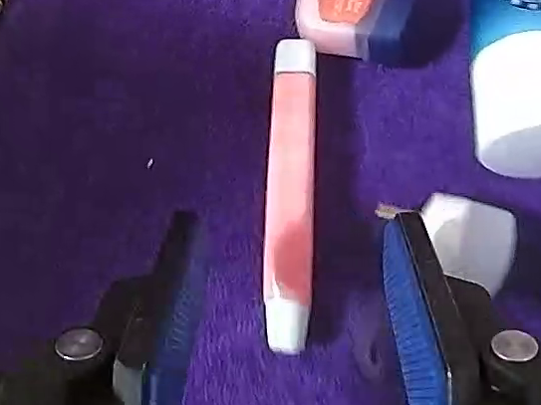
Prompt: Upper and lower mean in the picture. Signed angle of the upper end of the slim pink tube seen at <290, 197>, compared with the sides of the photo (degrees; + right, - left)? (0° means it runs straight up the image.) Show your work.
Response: Ends: upper <295, 40>; lower <286, 354>
Result: 2

